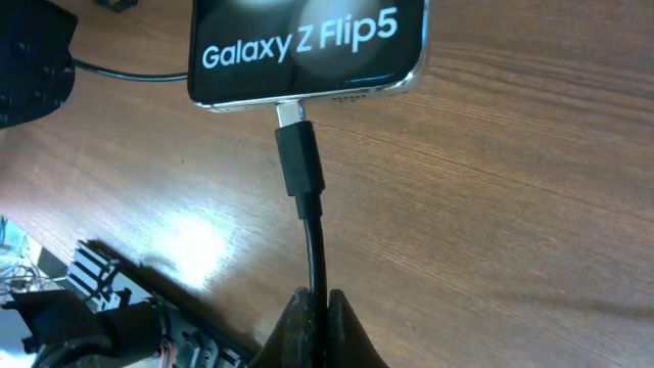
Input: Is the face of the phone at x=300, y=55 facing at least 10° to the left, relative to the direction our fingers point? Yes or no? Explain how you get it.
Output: Normal (right, down, forward): [-0.37, -0.03, -0.93]
Fingers: [0.00, -0.42, 0.91]
Result: Yes.
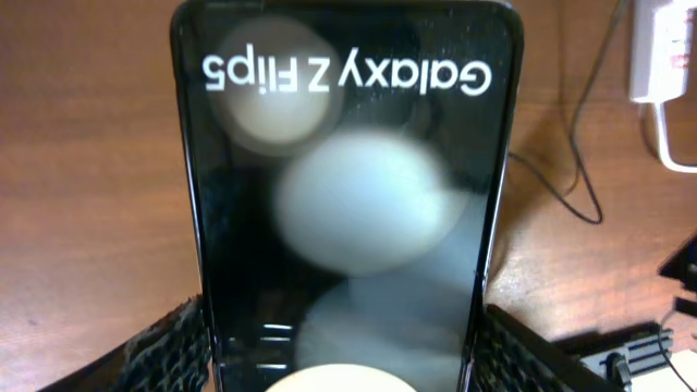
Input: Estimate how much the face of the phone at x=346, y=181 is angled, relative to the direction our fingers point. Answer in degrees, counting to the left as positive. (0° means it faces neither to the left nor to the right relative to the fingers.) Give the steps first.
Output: Normal (right, down, forward): [-0.01, 0.31, -0.95]
Fingers: [0.01, -0.44, 0.90]
Result: 1
